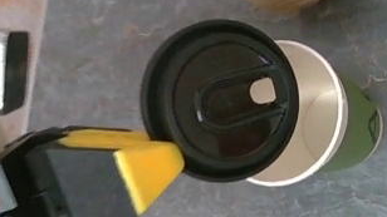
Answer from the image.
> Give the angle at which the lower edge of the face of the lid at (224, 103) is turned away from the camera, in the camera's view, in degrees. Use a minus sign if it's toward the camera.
-3
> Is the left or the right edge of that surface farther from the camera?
Right
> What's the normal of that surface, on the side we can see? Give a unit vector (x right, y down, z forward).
x=0.11, y=-0.05, z=-0.99
